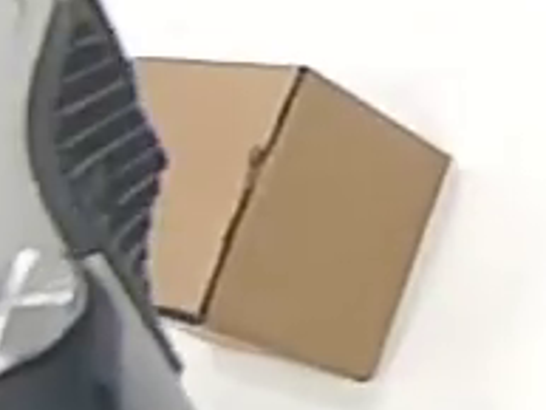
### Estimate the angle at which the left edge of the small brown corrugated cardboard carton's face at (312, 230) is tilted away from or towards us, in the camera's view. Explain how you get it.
Normal (right, down, forward): x=0.58, y=0.15, z=-0.80
Result: Towards by 38°

